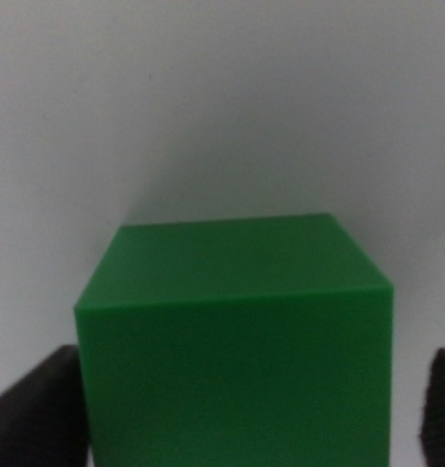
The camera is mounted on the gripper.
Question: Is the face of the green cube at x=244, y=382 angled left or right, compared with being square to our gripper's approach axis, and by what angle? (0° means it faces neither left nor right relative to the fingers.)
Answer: Right by 3 degrees

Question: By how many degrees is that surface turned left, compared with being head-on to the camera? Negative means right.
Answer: -5

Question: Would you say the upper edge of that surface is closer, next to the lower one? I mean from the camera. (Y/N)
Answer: Y

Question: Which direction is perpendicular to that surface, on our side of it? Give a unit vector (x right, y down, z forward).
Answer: (0.04, 0.25, -0.97)

